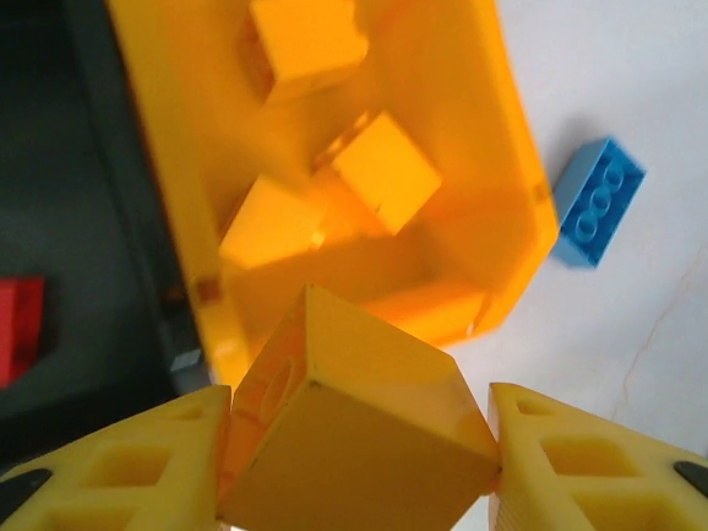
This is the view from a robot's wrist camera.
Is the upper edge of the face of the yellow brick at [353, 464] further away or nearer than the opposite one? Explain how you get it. Normal (right, down, forward): [0.10, 0.44, -0.90]
Result: Nearer
